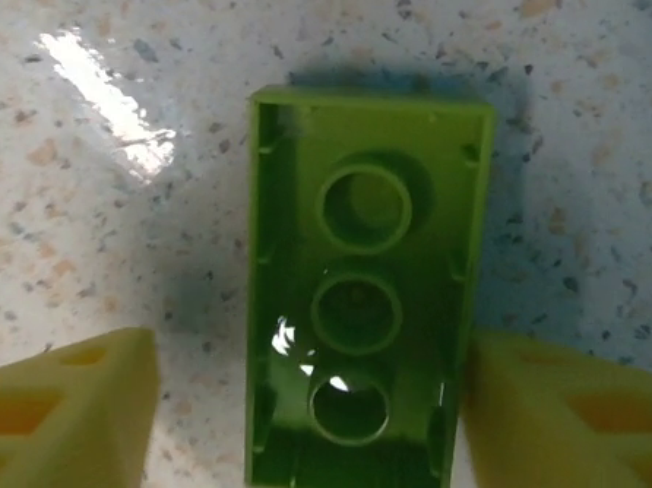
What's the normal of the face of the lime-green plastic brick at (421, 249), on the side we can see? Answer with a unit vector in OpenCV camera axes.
x=-0.11, y=0.40, z=-0.91

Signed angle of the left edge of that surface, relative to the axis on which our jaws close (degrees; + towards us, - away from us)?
-9

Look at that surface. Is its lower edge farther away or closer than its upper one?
farther away

